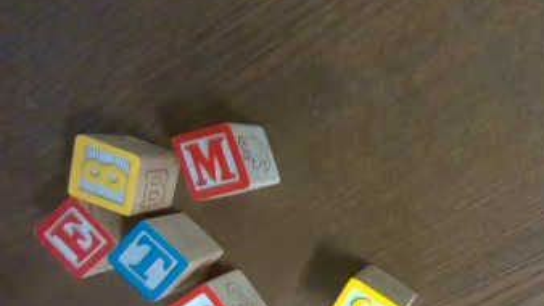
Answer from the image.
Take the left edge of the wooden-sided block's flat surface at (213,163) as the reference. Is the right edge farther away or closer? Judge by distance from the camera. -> closer
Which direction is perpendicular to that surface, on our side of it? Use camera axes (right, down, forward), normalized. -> x=-0.45, y=0.04, z=-0.89
